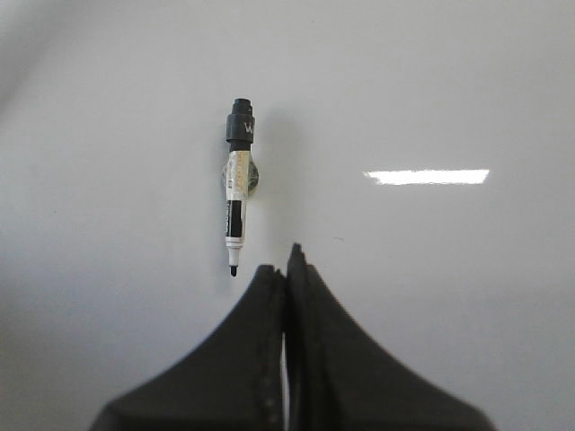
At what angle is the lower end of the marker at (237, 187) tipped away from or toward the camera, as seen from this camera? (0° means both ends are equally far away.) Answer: Toward by 4 deg.
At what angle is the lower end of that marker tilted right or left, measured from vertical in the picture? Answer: Left by 3 deg.
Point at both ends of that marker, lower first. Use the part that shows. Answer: (232, 276) and (241, 98)
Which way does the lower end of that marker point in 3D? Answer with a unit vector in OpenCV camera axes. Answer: [-0.04, 1.00, -0.02]
